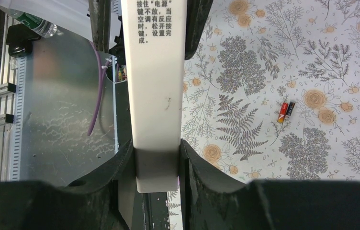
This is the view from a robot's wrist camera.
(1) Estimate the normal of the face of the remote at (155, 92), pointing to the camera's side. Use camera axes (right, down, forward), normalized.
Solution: [0.17, 0.50, -0.85]
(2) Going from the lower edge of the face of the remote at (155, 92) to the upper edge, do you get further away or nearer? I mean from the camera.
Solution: nearer
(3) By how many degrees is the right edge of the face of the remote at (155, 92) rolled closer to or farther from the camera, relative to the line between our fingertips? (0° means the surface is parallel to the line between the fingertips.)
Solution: farther by 5°
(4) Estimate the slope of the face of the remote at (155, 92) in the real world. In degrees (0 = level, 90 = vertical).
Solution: 47°
